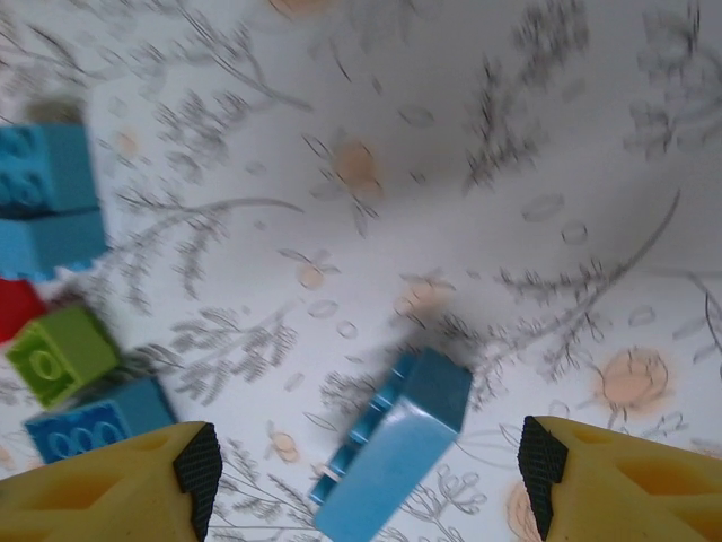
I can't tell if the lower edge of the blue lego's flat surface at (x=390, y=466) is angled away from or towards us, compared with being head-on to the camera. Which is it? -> away
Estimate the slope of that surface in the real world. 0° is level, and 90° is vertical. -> 4 degrees
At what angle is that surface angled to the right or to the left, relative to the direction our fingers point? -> 17 degrees left
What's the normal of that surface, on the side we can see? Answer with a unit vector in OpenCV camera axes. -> [-0.29, 0.30, -0.91]
